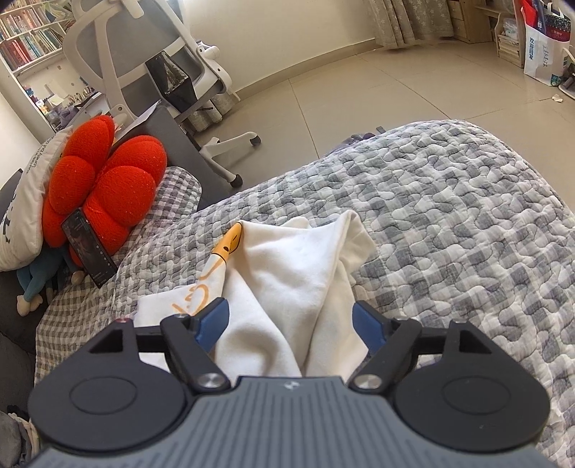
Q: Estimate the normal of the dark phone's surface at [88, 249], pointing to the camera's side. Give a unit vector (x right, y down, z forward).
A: [0.13, 0.28, -0.95]
